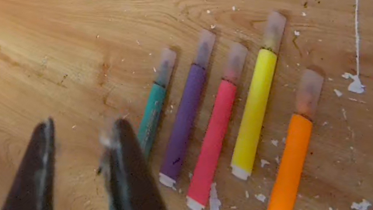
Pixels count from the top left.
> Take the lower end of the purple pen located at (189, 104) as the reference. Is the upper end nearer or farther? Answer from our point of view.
Farther.
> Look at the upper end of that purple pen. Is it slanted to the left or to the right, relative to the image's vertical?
Right.
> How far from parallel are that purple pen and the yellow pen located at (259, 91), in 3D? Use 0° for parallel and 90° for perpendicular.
3°.
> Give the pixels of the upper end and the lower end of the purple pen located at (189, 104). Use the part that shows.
(209, 31) and (166, 185)
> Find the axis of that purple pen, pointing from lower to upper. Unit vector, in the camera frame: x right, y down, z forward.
[0.34, -0.92, 0.20]
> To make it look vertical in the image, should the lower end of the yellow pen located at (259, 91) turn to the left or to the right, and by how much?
Turn it right by 14°.
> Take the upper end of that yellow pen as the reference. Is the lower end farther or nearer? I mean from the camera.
Nearer.
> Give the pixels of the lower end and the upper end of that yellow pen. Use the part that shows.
(238, 177) and (278, 12)
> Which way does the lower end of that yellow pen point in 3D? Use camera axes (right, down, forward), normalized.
[-0.37, 0.92, -0.16]
